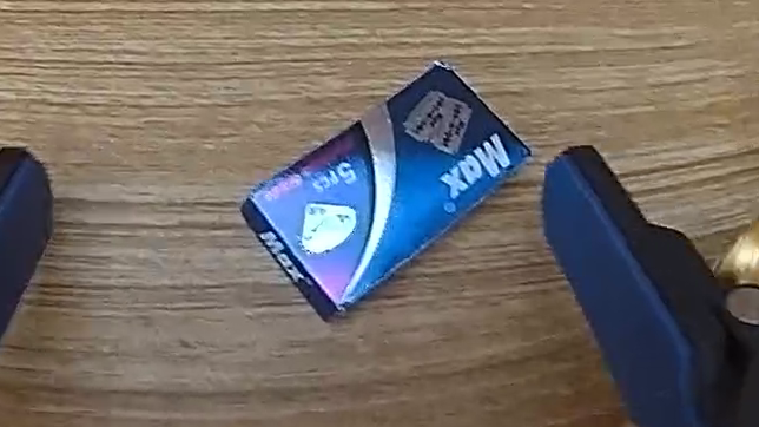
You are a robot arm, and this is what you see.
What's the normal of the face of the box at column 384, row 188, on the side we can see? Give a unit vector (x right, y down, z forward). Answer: (0.17, -0.28, -0.95)
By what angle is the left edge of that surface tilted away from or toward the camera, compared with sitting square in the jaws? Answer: toward by 3°
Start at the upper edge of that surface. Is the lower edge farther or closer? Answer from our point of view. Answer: closer
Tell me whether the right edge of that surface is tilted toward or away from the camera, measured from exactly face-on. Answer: away
